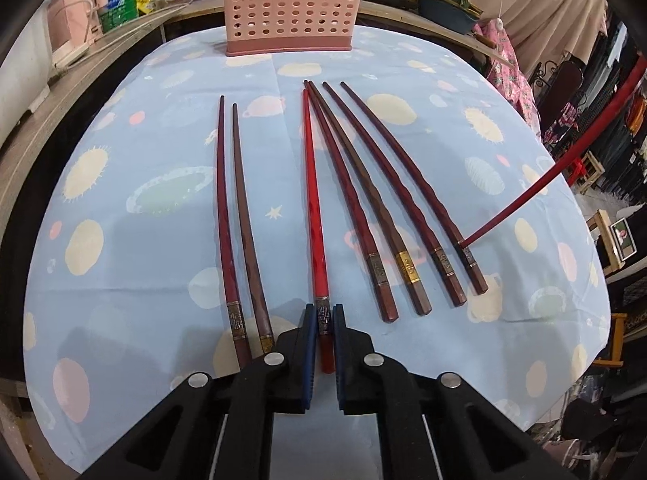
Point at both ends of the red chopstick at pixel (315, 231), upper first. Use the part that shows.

(304, 88) and (329, 373)

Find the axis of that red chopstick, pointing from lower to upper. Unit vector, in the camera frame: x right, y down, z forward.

x=-0.09, y=-0.90, z=0.44

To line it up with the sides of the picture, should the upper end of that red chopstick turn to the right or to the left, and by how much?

Turn it 5 degrees to the right.

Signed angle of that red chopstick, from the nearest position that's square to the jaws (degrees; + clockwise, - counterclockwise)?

-7

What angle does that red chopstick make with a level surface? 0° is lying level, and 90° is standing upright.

0 degrees.

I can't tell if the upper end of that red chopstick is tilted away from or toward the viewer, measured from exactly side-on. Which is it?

Away from the viewer.

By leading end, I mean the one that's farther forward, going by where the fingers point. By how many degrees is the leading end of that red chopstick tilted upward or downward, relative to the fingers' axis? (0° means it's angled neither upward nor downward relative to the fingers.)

50 degrees upward.

